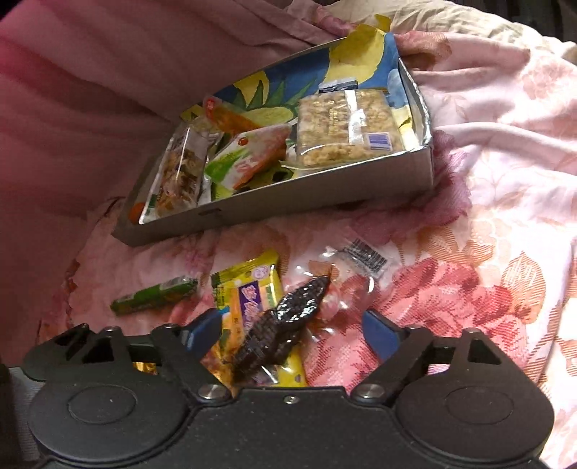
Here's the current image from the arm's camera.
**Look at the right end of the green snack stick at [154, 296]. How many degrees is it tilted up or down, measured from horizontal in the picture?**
up by 17°

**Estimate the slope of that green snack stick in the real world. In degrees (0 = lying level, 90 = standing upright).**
2°

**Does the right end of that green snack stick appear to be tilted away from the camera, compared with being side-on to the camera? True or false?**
false

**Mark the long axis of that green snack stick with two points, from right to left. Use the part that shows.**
[198, 283] and [111, 310]

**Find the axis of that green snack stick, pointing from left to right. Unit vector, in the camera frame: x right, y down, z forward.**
(0.89, -0.31, -0.32)

